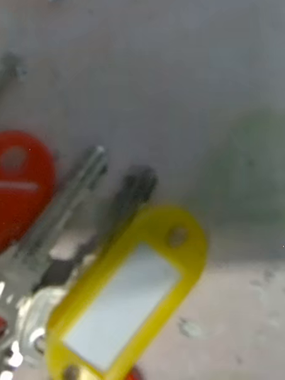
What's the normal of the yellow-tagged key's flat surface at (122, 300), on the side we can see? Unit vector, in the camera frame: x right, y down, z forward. x=0.14, y=0.39, z=-0.91
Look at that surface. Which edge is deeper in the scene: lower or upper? Lower.
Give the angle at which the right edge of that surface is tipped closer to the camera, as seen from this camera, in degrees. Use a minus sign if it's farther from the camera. -7
